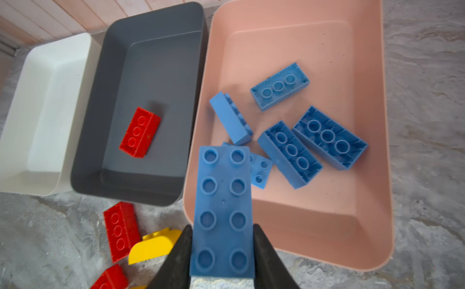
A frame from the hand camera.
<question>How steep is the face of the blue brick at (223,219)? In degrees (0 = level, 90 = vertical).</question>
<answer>17°.</answer>
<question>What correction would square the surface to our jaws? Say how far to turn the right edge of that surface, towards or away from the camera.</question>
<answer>Turn it 1° away from the camera.</answer>
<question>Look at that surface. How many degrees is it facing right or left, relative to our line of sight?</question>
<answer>0°.</answer>
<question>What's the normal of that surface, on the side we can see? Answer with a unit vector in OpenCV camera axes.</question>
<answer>(0.05, -0.32, -0.95)</answer>
